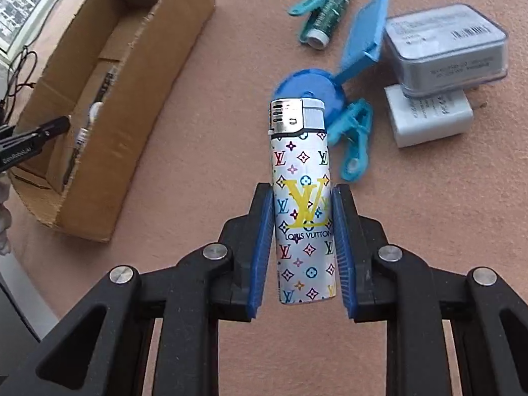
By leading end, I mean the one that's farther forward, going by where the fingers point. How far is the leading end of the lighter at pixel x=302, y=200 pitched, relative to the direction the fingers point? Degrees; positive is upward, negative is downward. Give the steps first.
Ends: upper x=293, y=97; lower x=312, y=302
Axis, lower to upper (right, down, forward): x=-0.07, y=-1.00, z=0.02
Fingers: x=0.11, y=-0.51, z=0.85
Result: 59
